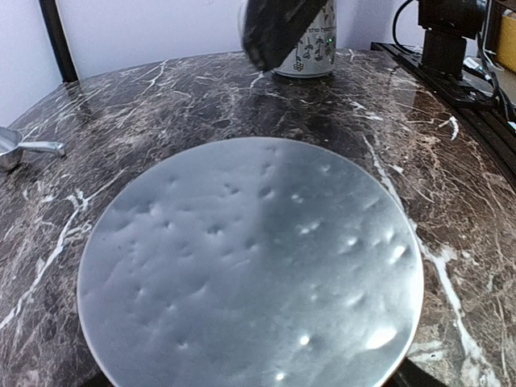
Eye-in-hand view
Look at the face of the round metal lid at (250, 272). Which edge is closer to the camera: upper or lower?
the lower edge
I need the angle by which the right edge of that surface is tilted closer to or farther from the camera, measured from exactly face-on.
closer to the camera by 3°
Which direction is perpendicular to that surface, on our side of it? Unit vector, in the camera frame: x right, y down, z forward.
x=-0.03, y=-0.69, z=-0.72
